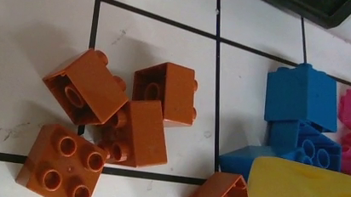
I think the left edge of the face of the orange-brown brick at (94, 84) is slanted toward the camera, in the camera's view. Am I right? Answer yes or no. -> yes
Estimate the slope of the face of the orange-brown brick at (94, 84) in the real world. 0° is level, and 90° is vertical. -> 3 deg
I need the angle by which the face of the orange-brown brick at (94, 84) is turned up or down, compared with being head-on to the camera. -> up by 8 deg
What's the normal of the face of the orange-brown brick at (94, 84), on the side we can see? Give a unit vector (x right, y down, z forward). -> (0.61, -0.10, -0.78)
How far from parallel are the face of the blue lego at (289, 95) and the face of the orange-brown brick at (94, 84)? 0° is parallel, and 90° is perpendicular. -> 87 deg
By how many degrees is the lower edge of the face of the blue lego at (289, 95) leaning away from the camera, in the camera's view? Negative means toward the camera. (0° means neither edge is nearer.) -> -23
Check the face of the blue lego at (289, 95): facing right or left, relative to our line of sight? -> left
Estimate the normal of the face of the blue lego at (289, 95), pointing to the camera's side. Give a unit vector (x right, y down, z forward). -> (-0.73, -0.33, -0.60)
